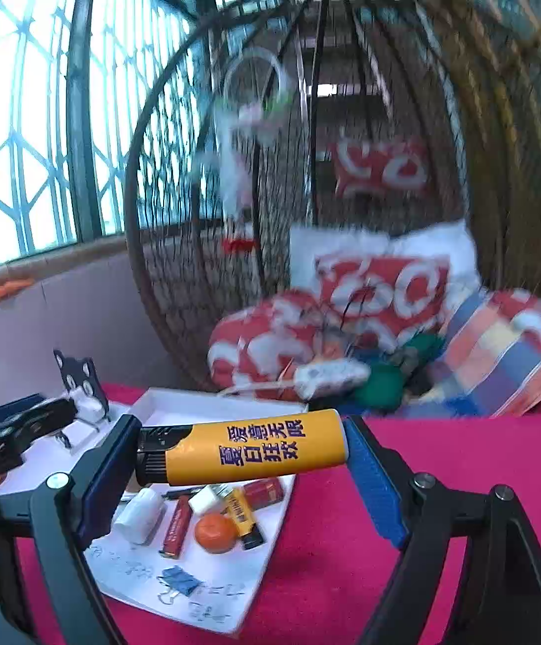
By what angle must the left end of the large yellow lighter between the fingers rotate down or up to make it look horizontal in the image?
Turn it up by 6°.
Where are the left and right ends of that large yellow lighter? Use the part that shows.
column 135, row 457 and column 346, row 436
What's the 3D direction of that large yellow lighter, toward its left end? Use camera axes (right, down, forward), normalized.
x=-0.98, y=0.08, z=-0.17
